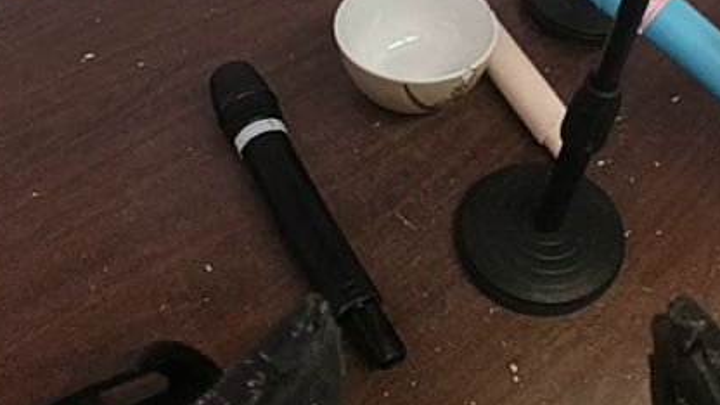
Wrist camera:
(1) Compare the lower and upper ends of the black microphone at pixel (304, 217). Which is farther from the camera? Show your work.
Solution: Ends: upper (226, 63); lower (395, 364)
Axis, lower to upper (right, down, forward): (-0.48, -0.78, 0.41)
Result: Upper.
